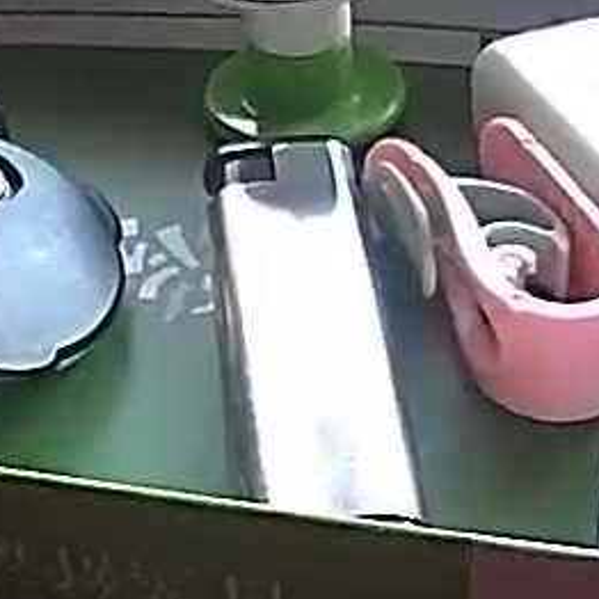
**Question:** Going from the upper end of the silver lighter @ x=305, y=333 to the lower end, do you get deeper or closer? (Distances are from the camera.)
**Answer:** closer

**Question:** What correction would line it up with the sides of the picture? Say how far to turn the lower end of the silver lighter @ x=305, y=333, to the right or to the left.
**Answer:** turn it 7° left

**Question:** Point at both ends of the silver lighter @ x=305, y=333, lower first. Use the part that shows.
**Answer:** x=328, y=530 and x=277, y=137

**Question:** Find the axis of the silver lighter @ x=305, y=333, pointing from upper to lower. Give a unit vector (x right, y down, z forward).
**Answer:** [0.08, 0.65, -0.75]

